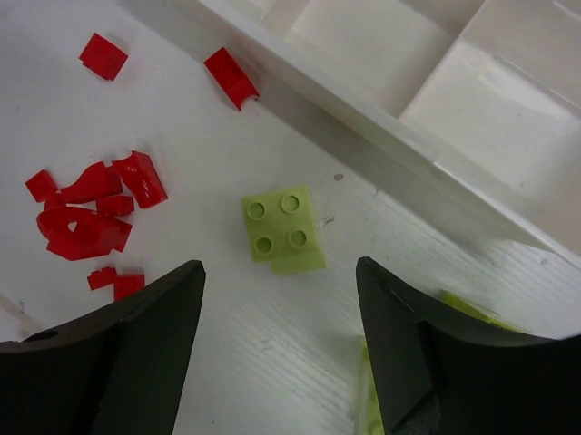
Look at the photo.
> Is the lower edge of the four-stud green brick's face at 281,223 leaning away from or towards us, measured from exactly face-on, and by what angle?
Away by 2 degrees
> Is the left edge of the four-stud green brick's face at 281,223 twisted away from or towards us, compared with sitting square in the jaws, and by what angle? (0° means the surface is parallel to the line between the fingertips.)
Away by 7 degrees
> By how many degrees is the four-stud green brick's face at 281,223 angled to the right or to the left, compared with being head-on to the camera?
Left by 9 degrees
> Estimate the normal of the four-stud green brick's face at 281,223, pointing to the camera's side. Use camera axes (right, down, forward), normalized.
(-0.14, 0.02, -0.99)
